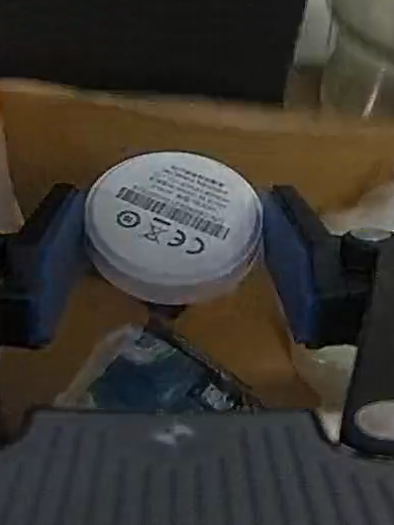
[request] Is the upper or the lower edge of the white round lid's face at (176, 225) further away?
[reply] the upper edge
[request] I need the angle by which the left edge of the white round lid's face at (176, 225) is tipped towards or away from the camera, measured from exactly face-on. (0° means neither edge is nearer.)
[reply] 0 deg
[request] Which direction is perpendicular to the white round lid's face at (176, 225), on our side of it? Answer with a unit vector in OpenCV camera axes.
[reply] x=0.02, y=-0.52, z=-0.85
